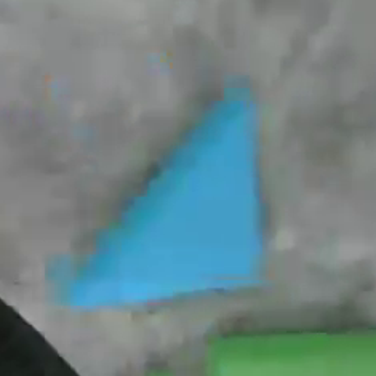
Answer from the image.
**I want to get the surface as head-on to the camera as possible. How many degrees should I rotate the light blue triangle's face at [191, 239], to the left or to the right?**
turn it 15° to the left

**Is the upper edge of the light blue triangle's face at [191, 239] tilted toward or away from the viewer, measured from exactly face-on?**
toward the viewer

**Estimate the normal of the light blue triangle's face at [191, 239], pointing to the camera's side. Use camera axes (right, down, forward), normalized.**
(0.21, 0.53, -0.82)

